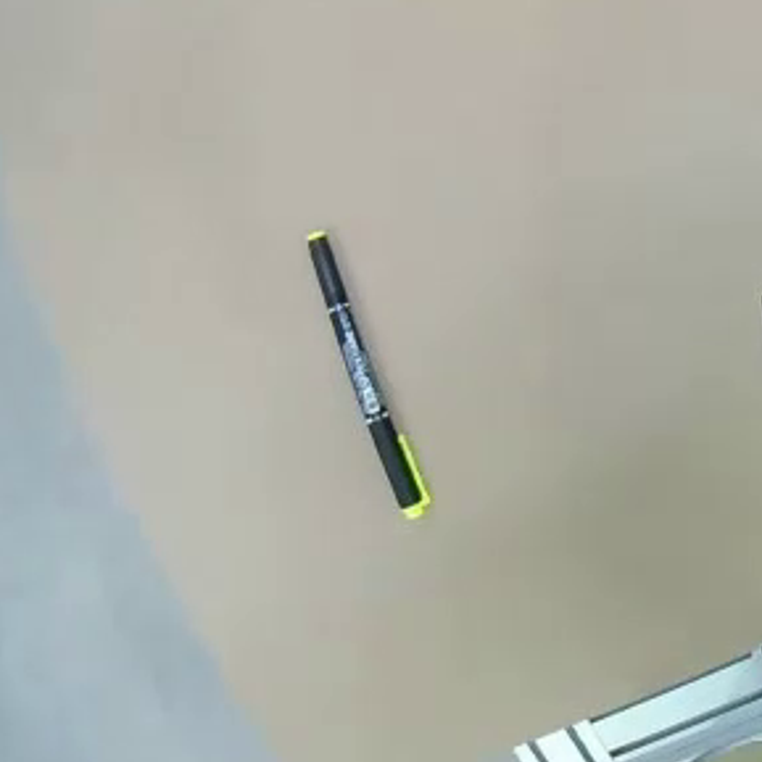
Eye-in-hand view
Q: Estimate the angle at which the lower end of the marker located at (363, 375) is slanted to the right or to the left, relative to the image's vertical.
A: 21° to the right
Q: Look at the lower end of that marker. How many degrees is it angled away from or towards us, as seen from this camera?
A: 1° away from us
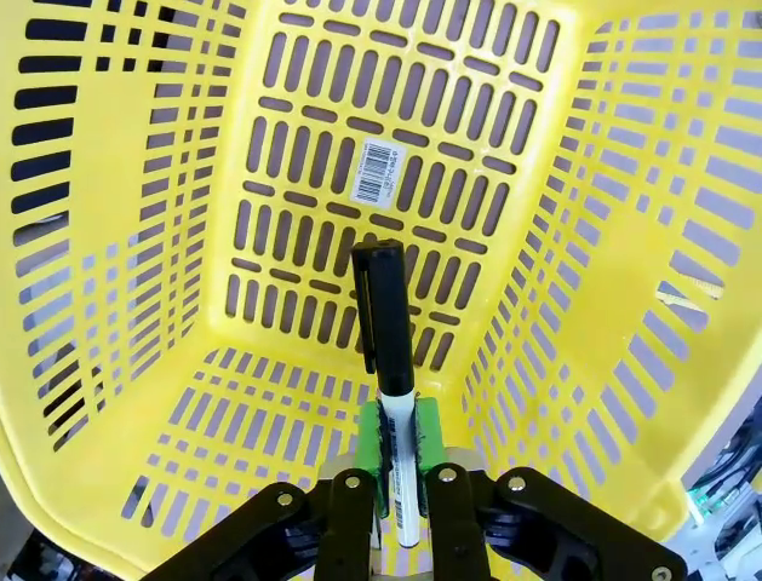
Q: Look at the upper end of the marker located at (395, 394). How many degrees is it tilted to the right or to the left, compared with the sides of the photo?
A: 6° to the left
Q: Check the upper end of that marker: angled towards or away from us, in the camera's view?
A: towards us
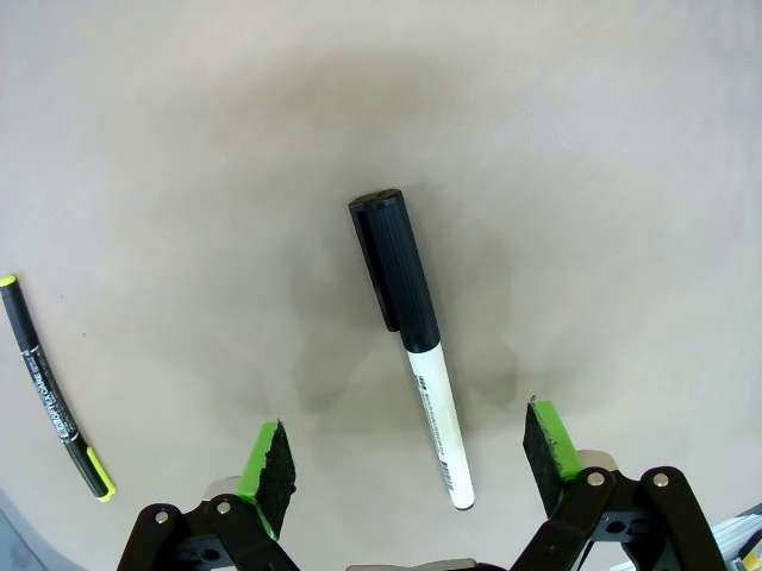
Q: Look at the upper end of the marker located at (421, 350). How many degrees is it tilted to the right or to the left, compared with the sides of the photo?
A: 17° to the left
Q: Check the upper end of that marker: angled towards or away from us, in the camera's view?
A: towards us
